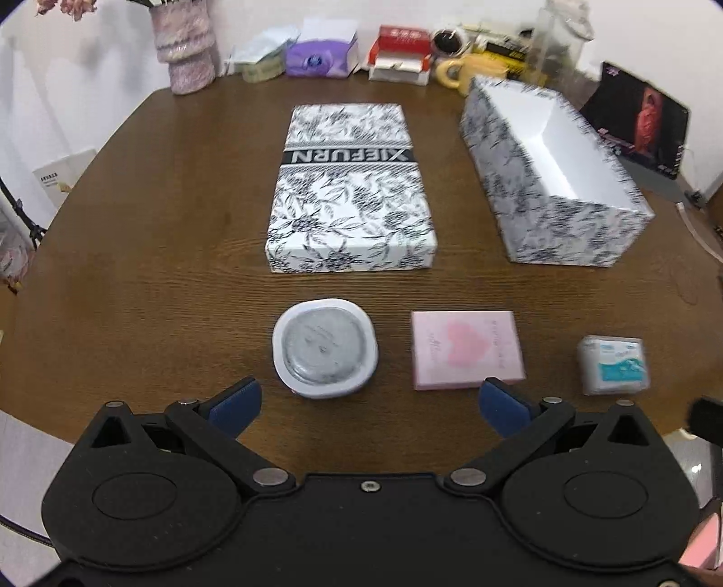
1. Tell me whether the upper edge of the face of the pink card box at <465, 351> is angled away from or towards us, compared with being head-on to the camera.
Away.
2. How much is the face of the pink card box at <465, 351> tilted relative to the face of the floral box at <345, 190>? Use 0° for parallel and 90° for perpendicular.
2°.
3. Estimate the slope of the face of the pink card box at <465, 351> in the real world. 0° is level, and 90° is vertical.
1°.
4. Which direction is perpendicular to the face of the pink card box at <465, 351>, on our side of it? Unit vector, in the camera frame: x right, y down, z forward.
(0.01, -0.50, -0.87)
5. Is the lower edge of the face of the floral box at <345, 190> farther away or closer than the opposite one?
Closer.
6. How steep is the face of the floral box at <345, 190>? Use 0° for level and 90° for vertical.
1°.
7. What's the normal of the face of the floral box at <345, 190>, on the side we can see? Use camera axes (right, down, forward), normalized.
(0.02, -0.52, -0.85)
